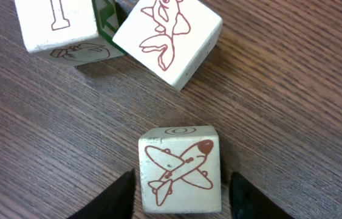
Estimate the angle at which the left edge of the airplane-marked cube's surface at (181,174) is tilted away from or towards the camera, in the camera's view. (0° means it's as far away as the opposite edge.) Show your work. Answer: Normal (right, down, forward): [-0.10, 0.02, -1.00]
Result: away by 3°
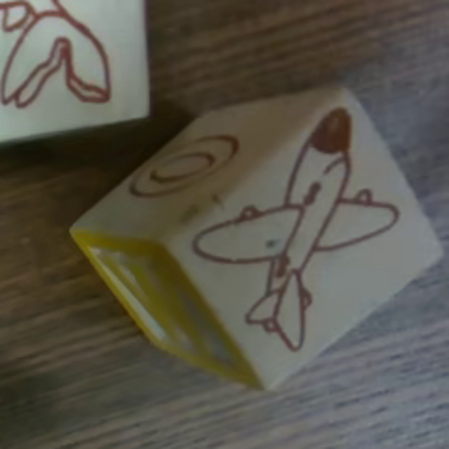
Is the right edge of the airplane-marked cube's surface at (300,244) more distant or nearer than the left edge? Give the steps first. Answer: Normal (right, down, forward): [0.58, 0.07, -0.81]
Result: more distant
